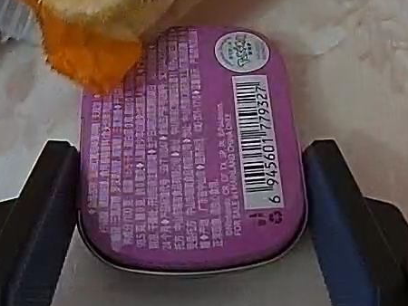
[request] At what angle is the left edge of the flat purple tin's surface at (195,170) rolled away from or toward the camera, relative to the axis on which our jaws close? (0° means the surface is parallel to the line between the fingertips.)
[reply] 3° away.
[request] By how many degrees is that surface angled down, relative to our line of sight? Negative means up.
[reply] -19
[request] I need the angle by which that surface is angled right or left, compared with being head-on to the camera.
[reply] 3° left.
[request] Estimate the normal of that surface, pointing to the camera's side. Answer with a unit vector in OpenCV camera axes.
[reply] x=-0.03, y=-0.35, z=-0.94
